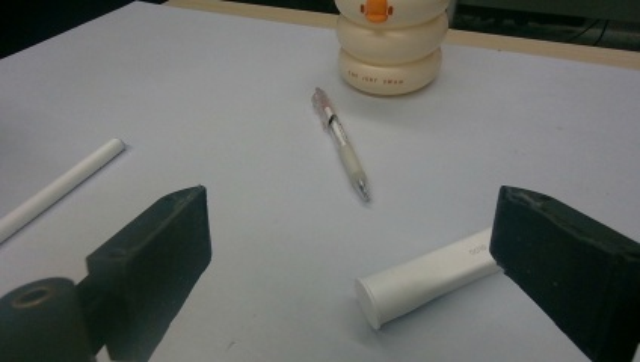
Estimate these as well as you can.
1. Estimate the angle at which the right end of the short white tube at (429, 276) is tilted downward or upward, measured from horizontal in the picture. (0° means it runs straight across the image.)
26 deg up
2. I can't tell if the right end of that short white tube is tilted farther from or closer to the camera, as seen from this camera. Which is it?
farther
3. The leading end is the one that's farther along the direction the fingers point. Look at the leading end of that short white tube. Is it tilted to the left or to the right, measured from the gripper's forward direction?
right
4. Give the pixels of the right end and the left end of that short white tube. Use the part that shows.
(501, 242) and (362, 308)
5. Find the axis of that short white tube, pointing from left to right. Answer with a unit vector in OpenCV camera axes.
(0.92, -0.33, 0.22)
